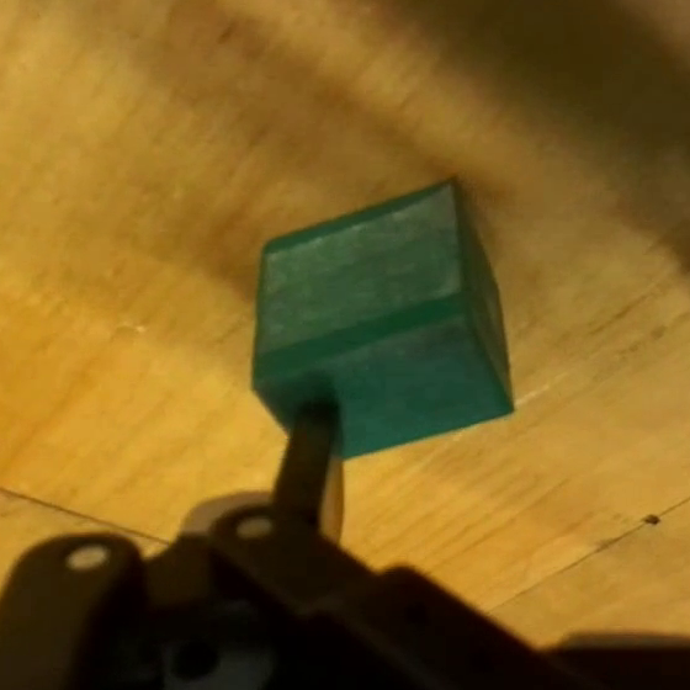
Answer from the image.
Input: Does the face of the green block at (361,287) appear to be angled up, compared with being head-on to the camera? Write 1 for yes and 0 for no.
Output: 1
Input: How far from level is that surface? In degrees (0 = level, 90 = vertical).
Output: 89 degrees
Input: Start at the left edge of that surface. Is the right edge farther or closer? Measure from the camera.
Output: closer
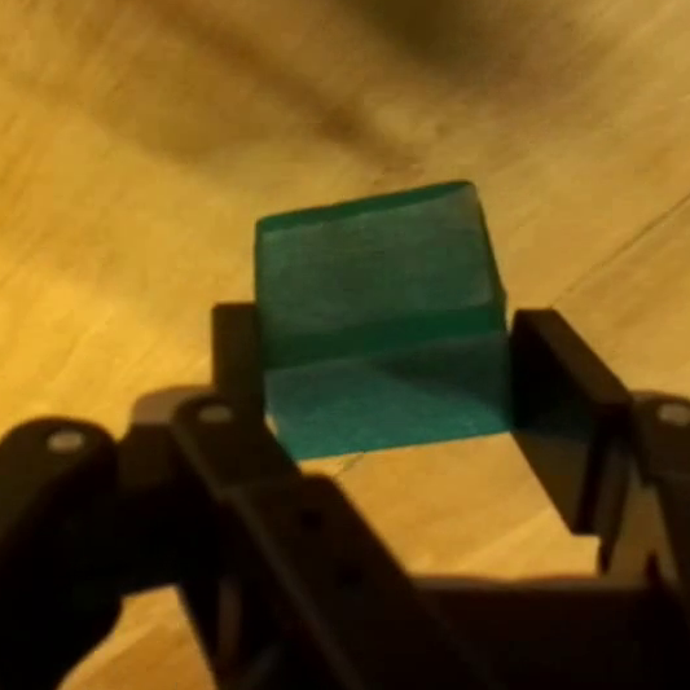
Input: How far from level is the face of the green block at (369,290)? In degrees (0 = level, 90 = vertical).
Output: 75 degrees
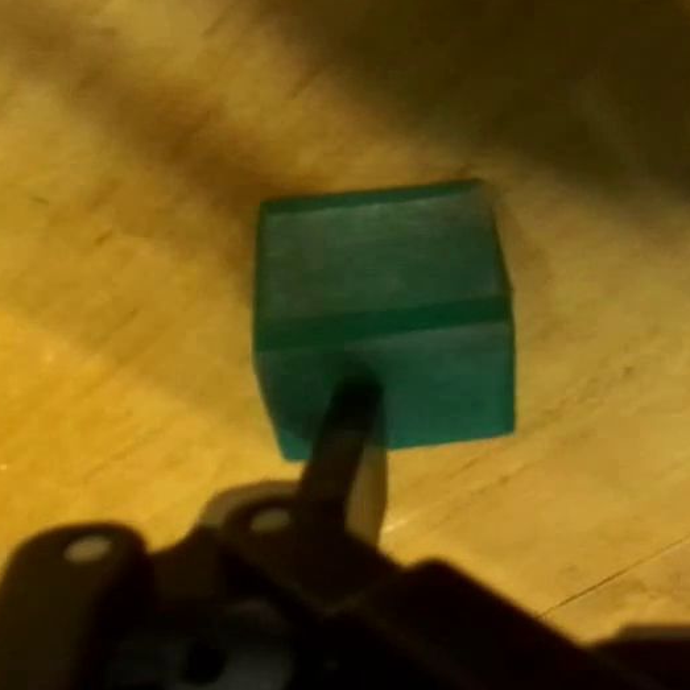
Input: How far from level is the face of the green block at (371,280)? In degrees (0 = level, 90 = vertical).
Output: 85 degrees
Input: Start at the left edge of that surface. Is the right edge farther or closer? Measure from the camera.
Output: closer
